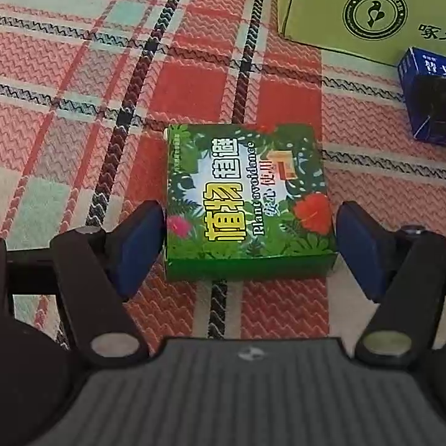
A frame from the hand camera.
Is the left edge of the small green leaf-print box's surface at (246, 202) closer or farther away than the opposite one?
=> Closer.
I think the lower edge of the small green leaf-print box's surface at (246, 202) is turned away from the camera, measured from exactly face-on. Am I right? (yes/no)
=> No.
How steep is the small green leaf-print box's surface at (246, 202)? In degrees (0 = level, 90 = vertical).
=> 5 deg.
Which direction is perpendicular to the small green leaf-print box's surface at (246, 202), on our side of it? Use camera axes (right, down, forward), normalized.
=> [0.09, -0.44, -0.89]
